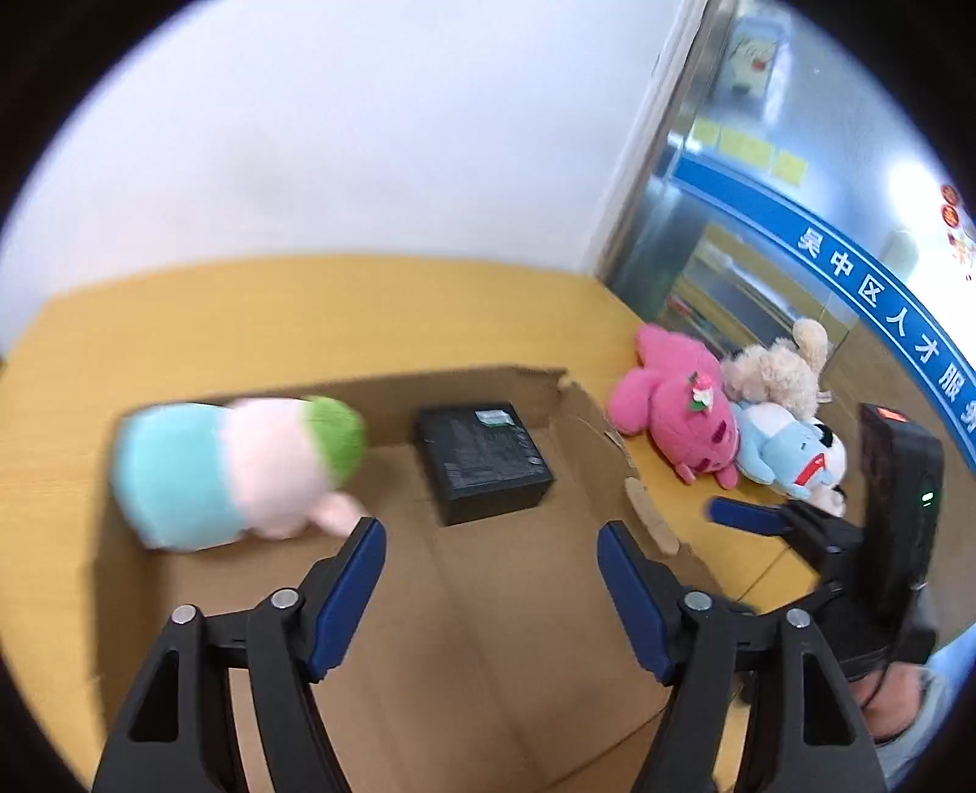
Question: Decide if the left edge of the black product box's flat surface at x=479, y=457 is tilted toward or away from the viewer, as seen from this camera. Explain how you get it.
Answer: Normal (right, down, forward): [0.27, -0.73, -0.63]
Result: Toward the viewer.

